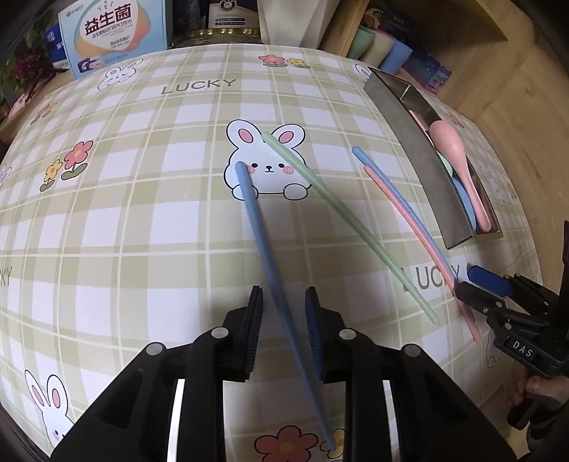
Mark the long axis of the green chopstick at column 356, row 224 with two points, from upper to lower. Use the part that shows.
column 262, row 133 and column 438, row 324

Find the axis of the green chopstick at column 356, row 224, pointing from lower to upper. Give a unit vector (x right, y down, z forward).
x=-0.66, y=-0.73, z=0.18

